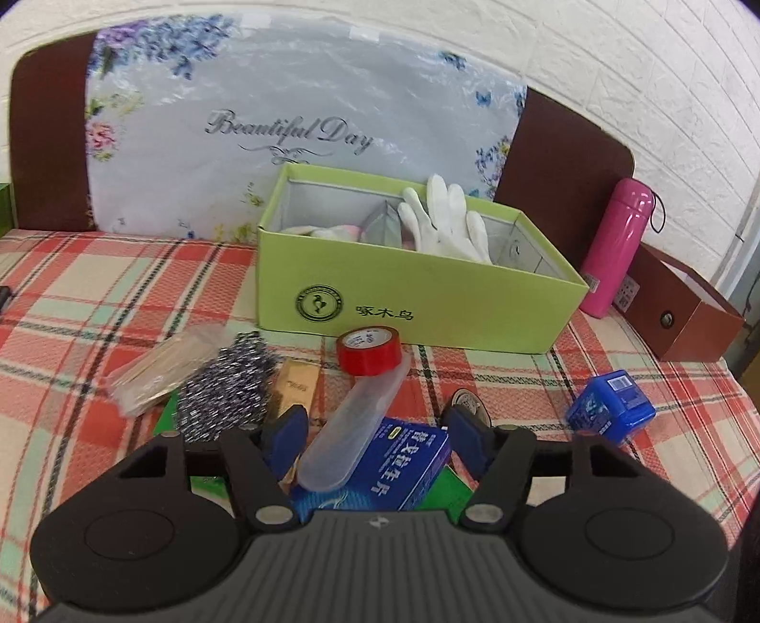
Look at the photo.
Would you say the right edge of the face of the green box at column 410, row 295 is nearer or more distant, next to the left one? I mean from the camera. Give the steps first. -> Normal (right, down, forward): (0.11, 0.66, -0.74)
Result: more distant
